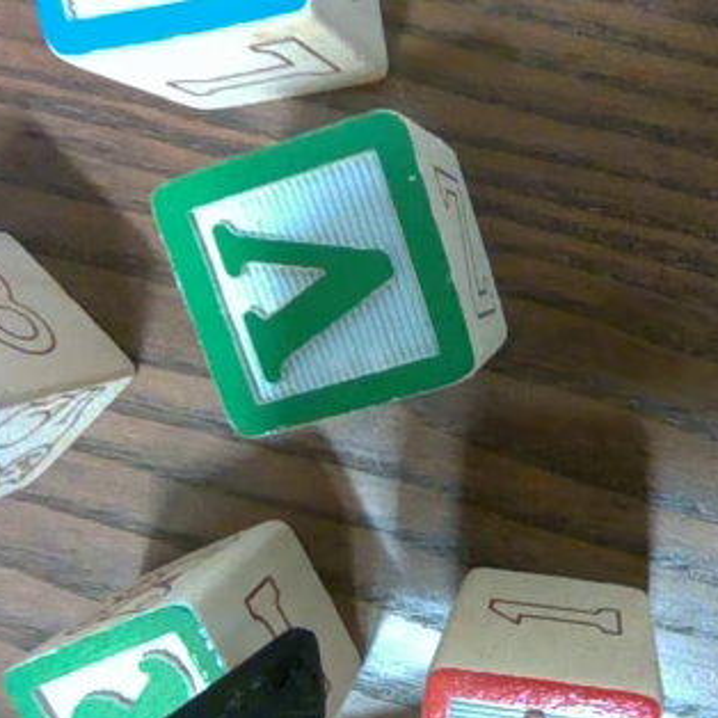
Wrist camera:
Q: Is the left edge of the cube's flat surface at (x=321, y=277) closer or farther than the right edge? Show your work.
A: Normal (right, down, forward): (-0.30, 0.14, -0.94)
Result: Farther.
